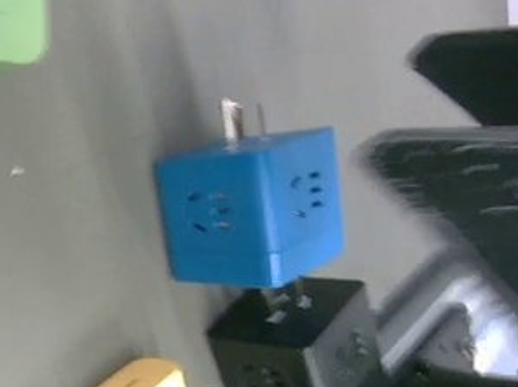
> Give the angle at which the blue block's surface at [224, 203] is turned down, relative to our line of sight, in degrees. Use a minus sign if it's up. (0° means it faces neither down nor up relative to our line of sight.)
14
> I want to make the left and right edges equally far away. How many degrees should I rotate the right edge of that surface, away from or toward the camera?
Turn it away from the camera by 36 deg.
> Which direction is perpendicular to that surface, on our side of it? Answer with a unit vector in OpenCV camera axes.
(-0.55, 0.18, -0.82)
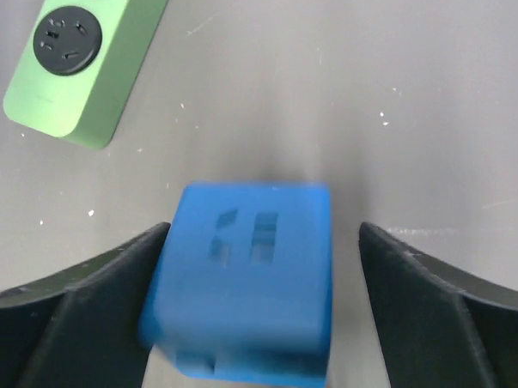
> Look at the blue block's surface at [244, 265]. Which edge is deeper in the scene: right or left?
Left.
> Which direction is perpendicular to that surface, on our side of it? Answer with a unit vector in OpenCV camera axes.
(-0.09, -0.61, -0.79)
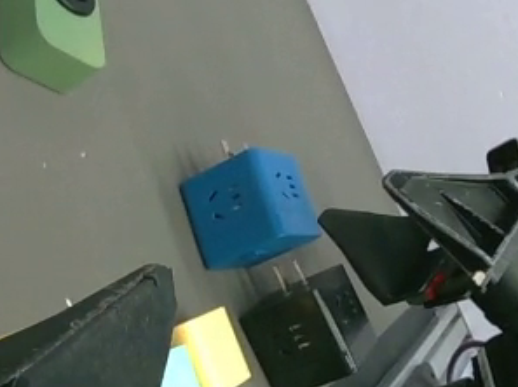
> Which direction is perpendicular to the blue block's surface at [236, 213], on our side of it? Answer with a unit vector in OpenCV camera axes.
(-0.51, -0.08, -0.86)
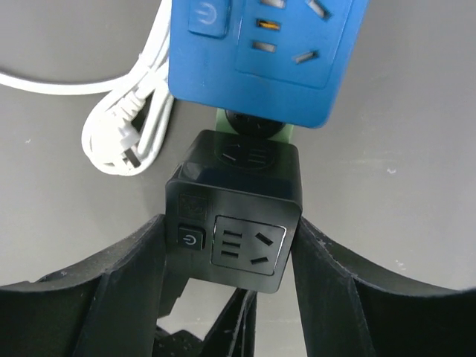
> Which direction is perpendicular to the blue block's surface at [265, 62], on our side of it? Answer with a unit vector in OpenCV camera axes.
(-0.17, 0.44, -0.88)
